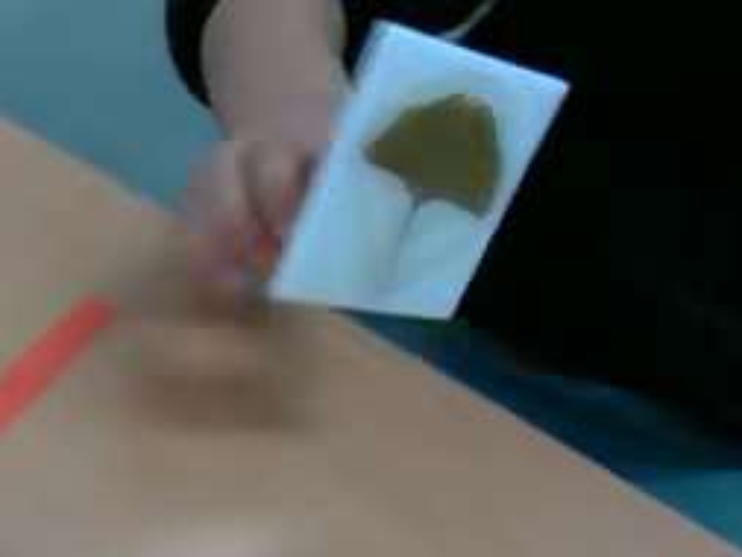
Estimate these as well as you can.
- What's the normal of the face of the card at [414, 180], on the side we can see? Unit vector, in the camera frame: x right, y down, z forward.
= x=0.50, y=0.38, z=-0.78
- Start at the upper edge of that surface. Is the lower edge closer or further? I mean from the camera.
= Further
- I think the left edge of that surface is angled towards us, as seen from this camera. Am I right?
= Yes
